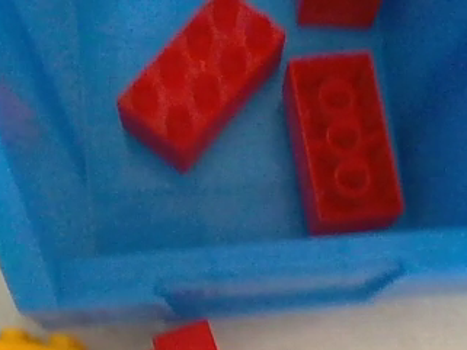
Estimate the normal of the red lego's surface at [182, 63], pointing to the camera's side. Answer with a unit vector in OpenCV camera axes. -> [0.09, -0.37, -0.92]
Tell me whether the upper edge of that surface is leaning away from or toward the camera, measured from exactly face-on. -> Away from the camera.
